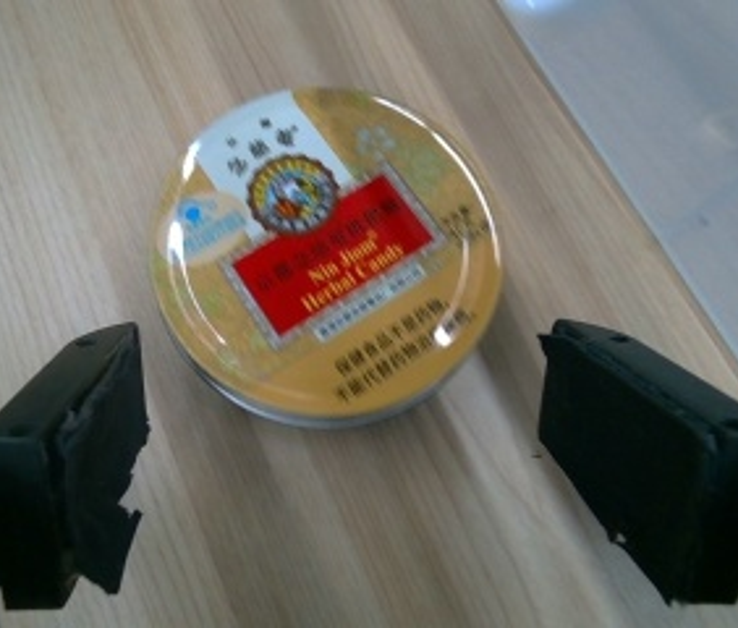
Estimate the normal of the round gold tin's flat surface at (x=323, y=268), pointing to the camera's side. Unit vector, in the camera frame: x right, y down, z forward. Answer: x=0.10, y=-0.29, z=-0.95
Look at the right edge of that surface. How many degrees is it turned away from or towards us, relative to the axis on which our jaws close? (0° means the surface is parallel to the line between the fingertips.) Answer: 2° towards
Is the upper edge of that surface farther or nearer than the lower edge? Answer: Farther
